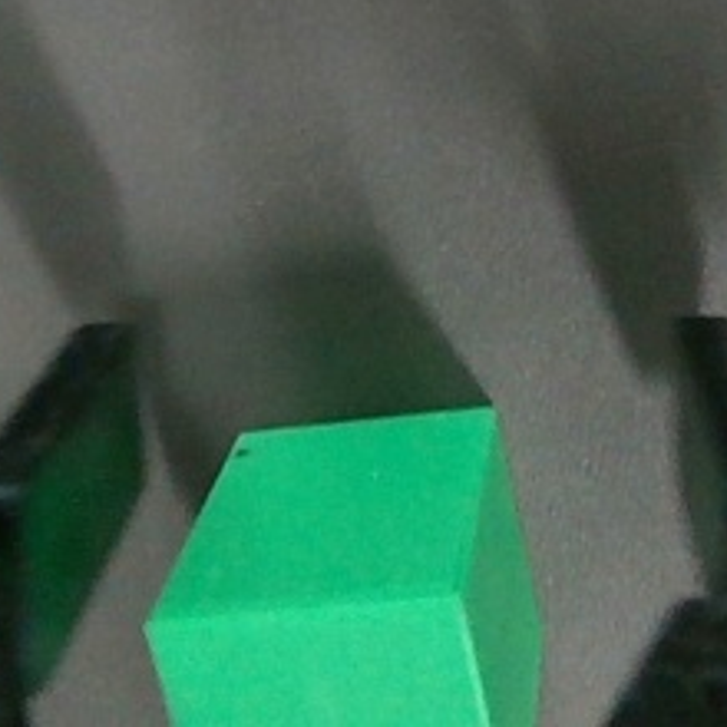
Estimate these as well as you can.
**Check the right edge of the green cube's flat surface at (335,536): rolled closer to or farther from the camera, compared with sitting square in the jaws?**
Closer.

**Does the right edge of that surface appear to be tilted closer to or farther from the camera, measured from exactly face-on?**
Closer.

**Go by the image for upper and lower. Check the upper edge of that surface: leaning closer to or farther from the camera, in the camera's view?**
Farther.

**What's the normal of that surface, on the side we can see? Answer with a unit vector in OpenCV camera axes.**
[-0.19, -0.87, -0.46]

